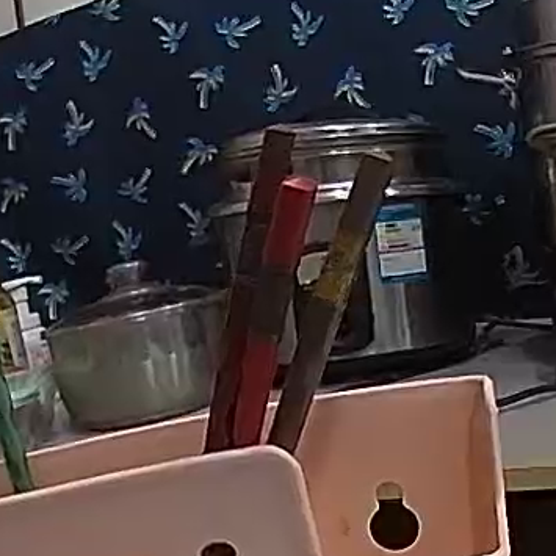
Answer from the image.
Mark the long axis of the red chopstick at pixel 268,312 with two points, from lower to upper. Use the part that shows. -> 241,449 and 299,177
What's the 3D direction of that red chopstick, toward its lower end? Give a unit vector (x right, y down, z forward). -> x=-0.18, y=0.90, z=0.39
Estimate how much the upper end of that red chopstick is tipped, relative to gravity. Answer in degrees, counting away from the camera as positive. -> -22
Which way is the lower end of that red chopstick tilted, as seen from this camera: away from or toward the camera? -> away
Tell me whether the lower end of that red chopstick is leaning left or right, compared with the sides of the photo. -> left
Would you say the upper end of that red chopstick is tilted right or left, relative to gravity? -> right
